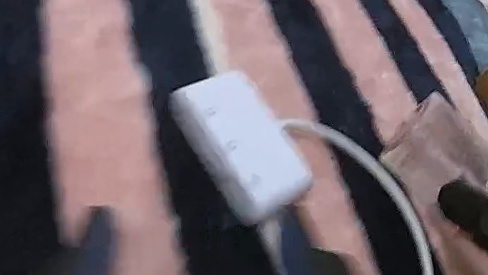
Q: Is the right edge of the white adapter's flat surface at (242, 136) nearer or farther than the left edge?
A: Farther.
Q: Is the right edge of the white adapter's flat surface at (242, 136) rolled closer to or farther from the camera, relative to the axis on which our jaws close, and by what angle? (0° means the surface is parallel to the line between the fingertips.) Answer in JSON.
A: {"direction": "farther", "degrees": 13}
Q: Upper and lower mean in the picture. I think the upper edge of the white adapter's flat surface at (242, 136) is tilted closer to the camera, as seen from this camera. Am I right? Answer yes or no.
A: No.
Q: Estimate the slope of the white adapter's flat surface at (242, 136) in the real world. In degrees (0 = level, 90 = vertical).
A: 3 degrees.
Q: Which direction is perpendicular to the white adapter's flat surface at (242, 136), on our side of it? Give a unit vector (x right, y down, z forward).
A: x=0.33, y=-0.46, z=-0.82
